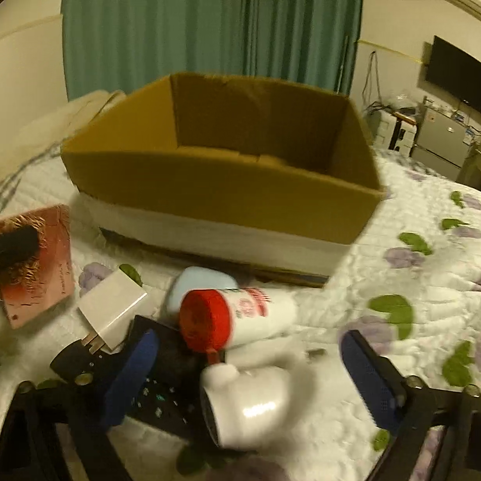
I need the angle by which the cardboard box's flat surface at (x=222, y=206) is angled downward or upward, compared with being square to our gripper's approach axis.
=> 39° downward
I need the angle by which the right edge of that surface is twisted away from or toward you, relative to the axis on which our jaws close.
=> 10° toward me
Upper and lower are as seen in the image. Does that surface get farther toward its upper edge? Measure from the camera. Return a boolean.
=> false
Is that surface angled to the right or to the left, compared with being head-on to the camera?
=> to the left
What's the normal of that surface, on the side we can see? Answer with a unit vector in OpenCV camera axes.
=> [-0.20, 0.74, -0.64]
